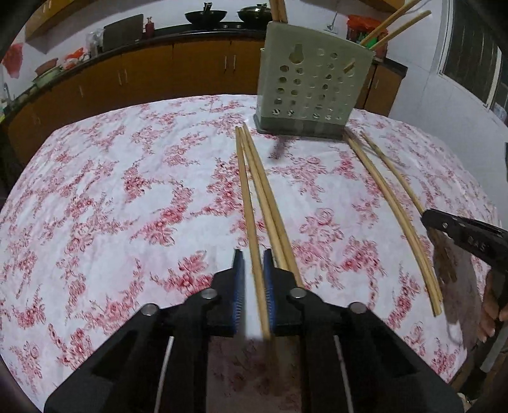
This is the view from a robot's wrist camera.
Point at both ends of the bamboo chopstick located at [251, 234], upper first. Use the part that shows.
[236, 126] and [268, 339]
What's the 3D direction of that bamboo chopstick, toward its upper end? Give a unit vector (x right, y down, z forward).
x=-0.13, y=-0.77, z=0.62
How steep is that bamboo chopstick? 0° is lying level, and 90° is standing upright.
1°
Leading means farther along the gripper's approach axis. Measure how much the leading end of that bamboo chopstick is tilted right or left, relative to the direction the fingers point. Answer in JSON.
{"direction": "left", "degrees": 9}
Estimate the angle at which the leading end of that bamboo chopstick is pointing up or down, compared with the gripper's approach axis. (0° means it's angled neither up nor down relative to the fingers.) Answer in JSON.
{"direction": "up", "degrees": 35}
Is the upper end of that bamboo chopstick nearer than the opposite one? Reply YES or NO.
NO
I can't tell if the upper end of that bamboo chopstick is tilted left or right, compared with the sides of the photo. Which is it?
left
